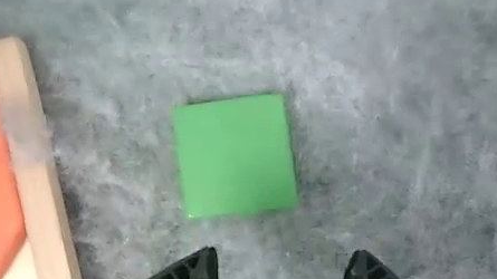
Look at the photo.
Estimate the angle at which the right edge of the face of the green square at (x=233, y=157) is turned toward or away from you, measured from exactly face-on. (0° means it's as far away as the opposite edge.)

Toward by 4°.

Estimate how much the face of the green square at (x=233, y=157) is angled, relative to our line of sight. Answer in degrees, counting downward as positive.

-5

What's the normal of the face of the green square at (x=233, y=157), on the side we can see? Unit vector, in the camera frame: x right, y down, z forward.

(-0.05, -0.12, -0.99)

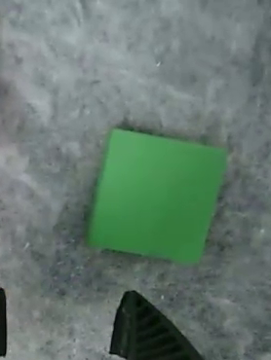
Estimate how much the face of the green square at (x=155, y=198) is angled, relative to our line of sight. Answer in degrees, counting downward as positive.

5

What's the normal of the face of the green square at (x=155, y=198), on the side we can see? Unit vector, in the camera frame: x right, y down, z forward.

(0.25, 0.04, -0.97)

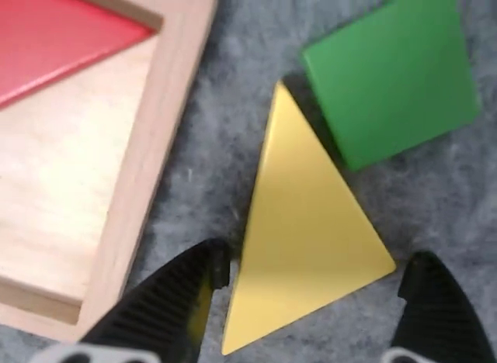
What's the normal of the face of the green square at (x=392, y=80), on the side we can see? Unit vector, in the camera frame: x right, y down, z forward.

(0.01, 0.35, -0.94)

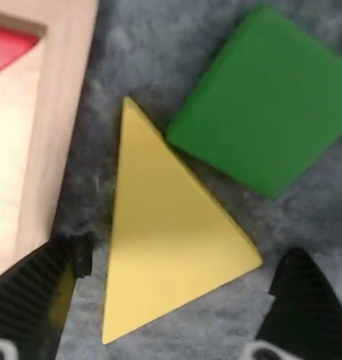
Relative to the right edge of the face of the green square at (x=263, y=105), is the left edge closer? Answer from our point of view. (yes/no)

Yes.

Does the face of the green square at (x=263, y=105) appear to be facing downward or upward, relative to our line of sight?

Down.

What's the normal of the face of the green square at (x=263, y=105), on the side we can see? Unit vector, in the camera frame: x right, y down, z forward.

(0.10, 0.52, -0.85)

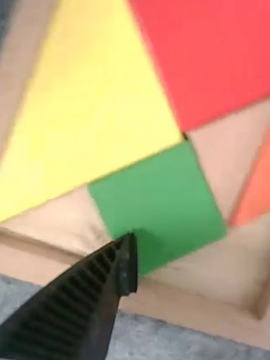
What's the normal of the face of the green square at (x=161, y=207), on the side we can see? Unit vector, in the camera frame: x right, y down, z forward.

(0.08, 0.15, -0.99)

